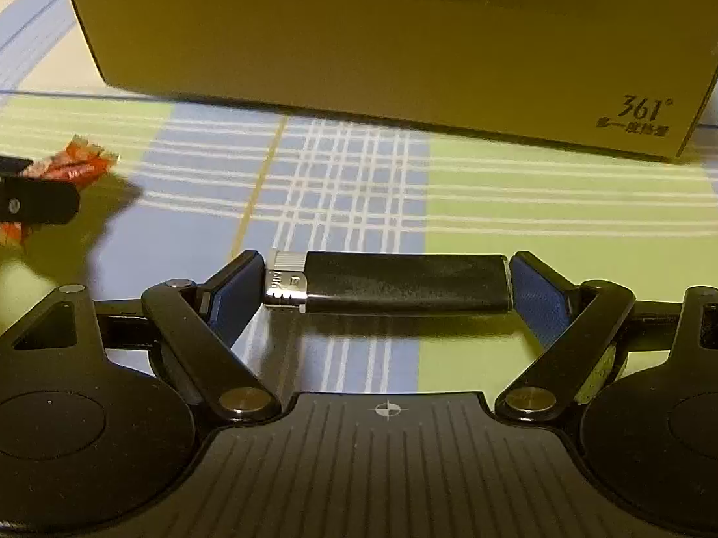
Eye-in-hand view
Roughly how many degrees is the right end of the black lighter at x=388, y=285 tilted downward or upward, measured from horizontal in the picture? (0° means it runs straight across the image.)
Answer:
Downward by 1°
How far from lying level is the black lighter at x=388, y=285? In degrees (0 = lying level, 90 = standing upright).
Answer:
2°
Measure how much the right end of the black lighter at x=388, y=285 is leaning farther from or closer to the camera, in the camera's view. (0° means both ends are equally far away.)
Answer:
0°
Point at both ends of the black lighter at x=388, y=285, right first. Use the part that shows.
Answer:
x=511, y=285 and x=265, y=279
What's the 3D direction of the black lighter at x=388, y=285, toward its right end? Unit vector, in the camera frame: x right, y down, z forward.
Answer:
[1.00, 0.03, -0.06]
